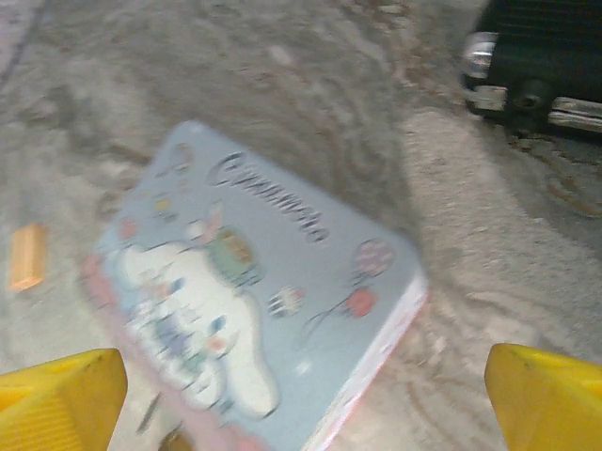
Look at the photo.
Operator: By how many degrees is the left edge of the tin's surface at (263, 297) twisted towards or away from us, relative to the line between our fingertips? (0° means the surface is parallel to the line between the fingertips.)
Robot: away by 23°
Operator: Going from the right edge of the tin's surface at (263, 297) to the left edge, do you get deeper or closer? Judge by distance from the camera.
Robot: deeper
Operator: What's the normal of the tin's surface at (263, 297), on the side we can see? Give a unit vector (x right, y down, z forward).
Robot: [-0.40, -0.27, -0.88]
